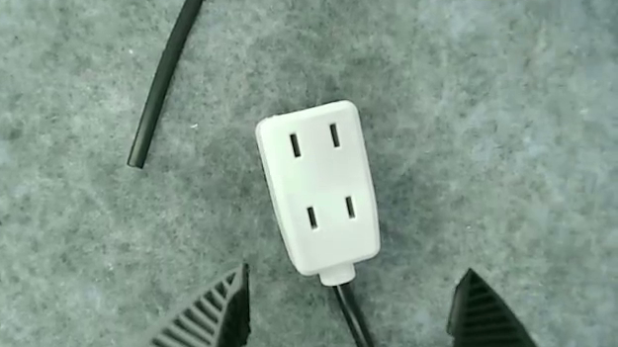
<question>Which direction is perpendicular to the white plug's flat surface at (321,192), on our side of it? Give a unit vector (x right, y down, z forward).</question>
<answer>(0.18, 0.06, -0.98)</answer>
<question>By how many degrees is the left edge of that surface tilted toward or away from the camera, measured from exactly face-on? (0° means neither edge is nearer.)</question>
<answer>toward the camera by 12°</answer>
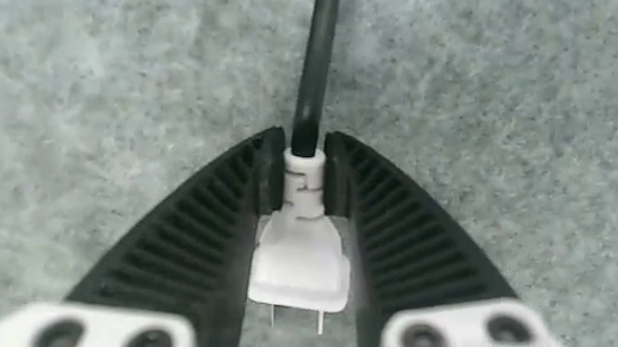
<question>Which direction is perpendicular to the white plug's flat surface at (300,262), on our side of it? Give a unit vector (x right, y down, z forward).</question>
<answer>(0.03, 0.07, -1.00)</answer>
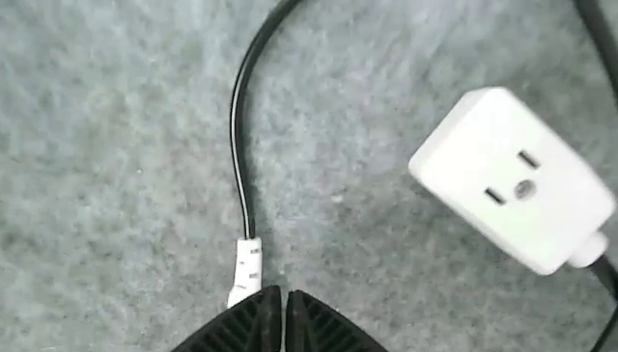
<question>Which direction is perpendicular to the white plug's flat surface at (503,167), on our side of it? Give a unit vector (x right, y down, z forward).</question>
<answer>(0.01, 0.17, -0.99)</answer>
